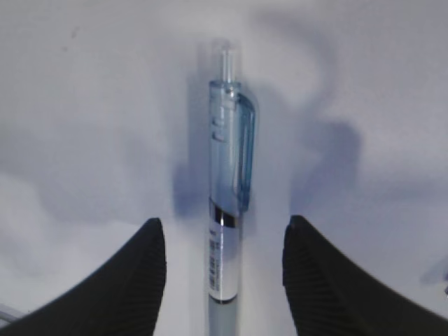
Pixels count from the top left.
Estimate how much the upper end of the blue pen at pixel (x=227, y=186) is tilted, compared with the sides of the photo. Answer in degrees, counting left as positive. -2
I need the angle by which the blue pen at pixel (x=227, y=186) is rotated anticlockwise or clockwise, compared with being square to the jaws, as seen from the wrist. 1° clockwise
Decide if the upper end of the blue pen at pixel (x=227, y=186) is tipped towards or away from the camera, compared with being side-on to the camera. towards
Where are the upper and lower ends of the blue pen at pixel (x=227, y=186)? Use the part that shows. (x=231, y=48) and (x=223, y=335)
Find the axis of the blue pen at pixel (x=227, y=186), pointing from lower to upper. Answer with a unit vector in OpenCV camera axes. [0.02, -0.96, -0.29]
